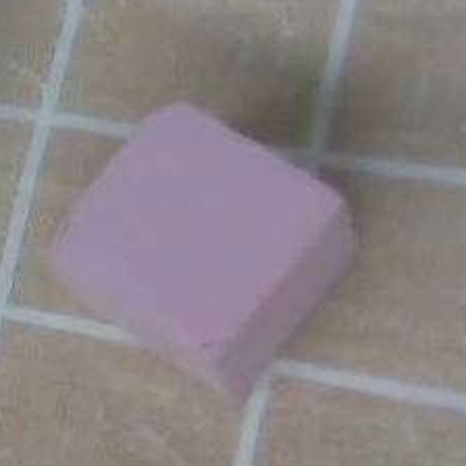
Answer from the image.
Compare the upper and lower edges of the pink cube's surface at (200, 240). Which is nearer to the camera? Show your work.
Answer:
Normal (right, down, forward): (-0.11, -0.28, -0.95)
Result: lower
